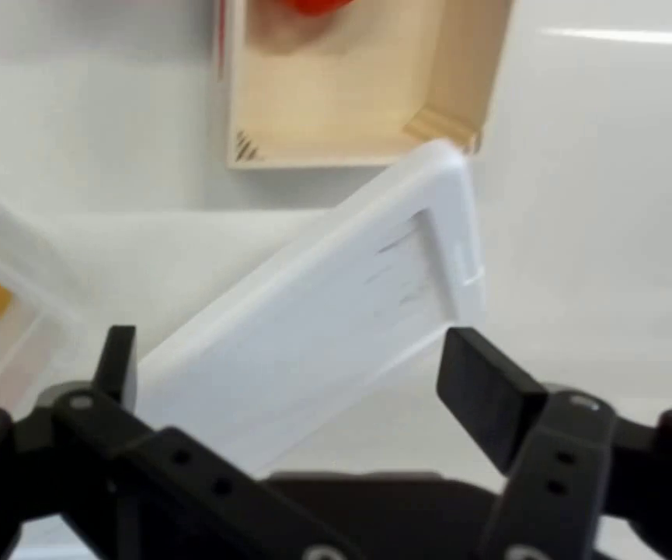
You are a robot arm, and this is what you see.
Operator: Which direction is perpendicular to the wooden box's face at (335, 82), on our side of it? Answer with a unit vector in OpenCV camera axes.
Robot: [0.33, 0.44, -0.84]
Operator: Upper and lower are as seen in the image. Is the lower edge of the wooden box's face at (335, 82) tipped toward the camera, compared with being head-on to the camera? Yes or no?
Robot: No
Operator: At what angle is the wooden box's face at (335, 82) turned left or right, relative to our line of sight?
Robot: 20° right
